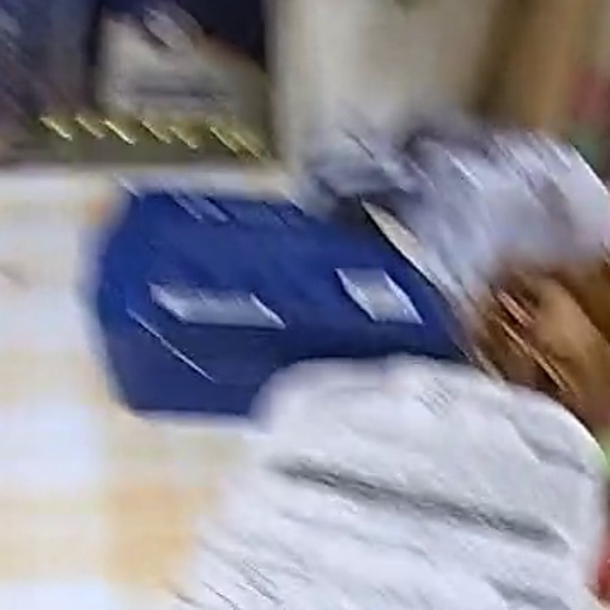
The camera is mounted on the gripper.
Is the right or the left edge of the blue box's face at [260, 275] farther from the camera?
right
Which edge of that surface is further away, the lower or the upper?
upper
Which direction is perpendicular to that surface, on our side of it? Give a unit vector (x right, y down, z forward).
[0.17, -0.91, -0.39]
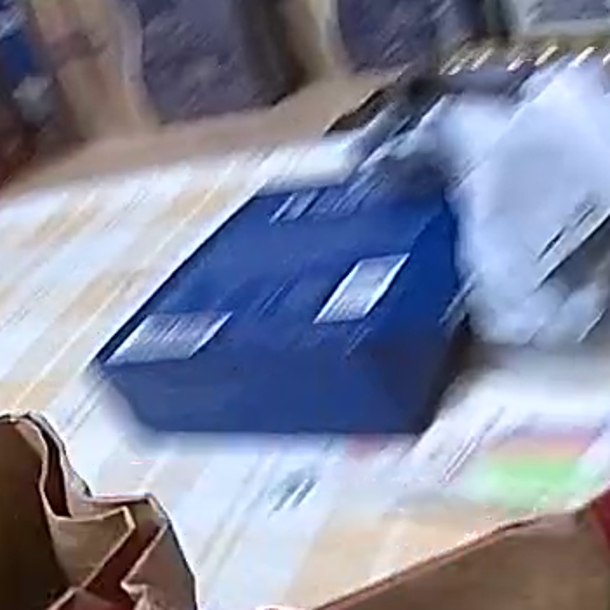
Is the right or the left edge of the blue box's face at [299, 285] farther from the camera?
left
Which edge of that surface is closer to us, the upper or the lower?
lower
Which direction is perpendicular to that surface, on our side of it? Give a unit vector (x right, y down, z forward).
[-0.27, -0.85, -0.45]
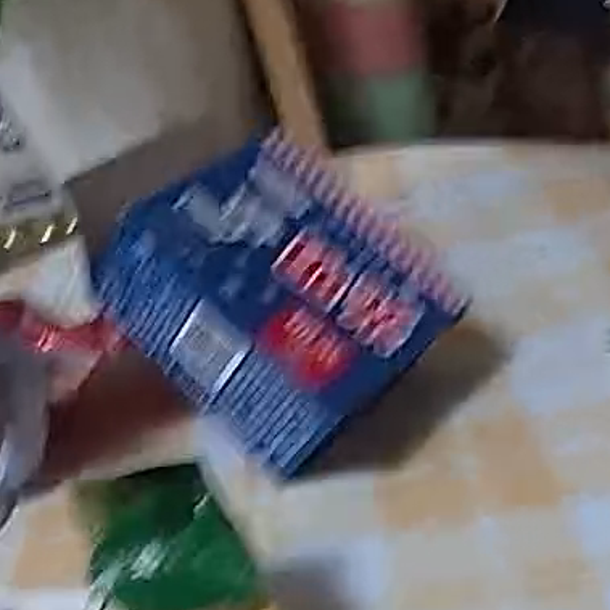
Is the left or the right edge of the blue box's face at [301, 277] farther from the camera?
right
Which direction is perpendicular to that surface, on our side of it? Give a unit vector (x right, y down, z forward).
[0.43, -0.58, -0.69]
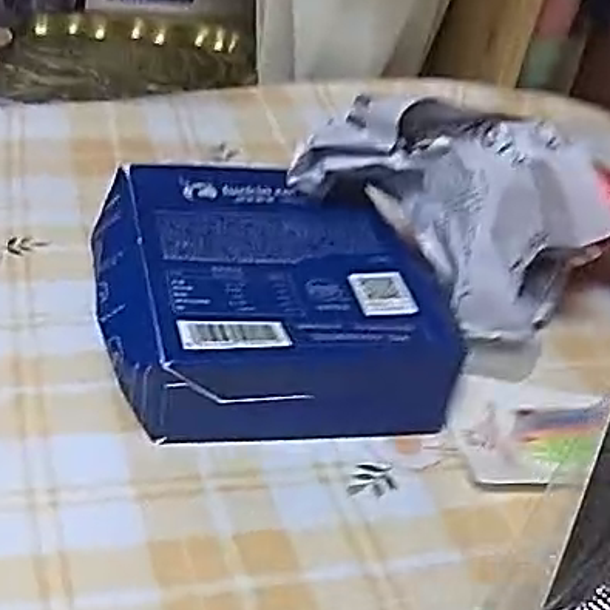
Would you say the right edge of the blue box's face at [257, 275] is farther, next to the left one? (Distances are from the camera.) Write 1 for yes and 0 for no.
1
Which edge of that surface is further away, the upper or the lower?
upper
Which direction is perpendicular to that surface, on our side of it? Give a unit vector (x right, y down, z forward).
[0.18, -0.82, -0.54]
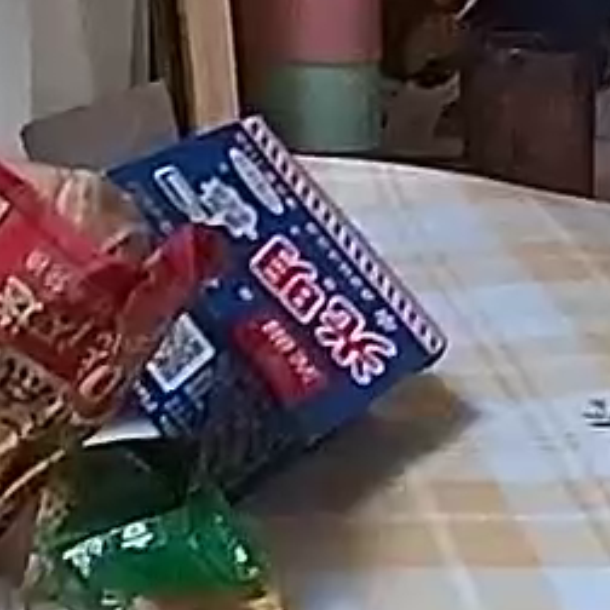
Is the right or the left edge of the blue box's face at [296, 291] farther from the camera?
right
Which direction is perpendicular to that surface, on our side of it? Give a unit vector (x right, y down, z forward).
[0.62, -0.54, -0.57]
